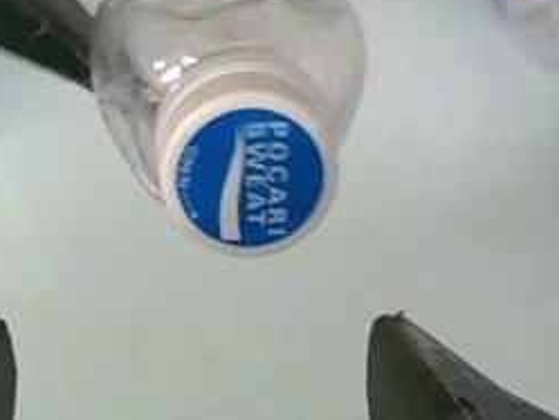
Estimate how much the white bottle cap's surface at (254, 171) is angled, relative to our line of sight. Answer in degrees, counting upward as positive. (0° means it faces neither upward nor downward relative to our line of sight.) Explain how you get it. Normal (right, down, forward): [0.08, 0.32, -0.94]
Result: -17
